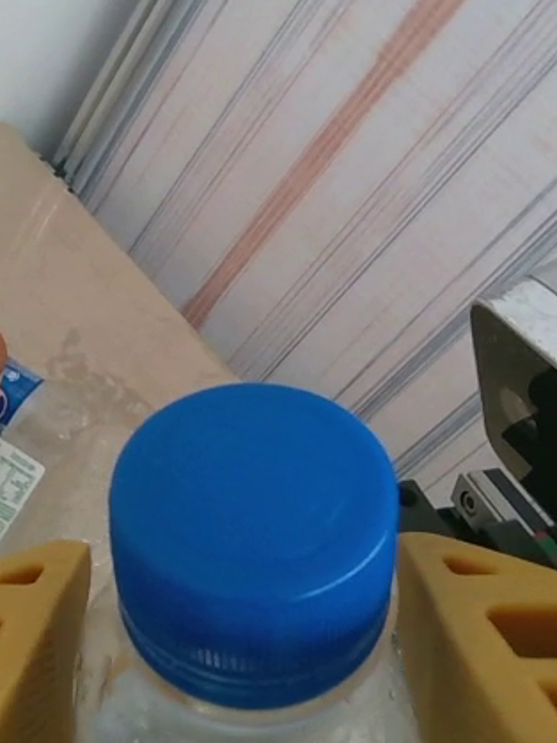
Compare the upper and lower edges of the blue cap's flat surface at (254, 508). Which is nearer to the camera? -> The lower edge.
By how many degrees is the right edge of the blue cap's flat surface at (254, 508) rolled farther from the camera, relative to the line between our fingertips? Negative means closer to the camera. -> 2
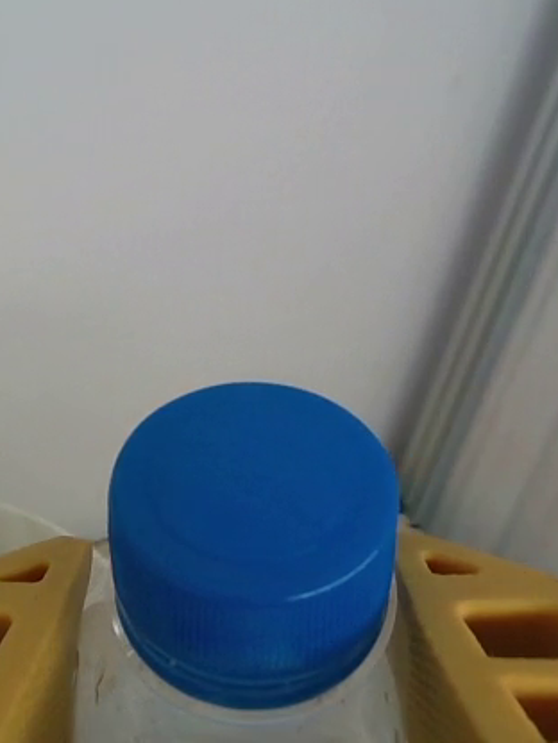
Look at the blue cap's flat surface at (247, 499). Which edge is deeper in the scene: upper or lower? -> The upper edge.
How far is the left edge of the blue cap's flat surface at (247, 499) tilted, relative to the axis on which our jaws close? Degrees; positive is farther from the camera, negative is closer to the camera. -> -1
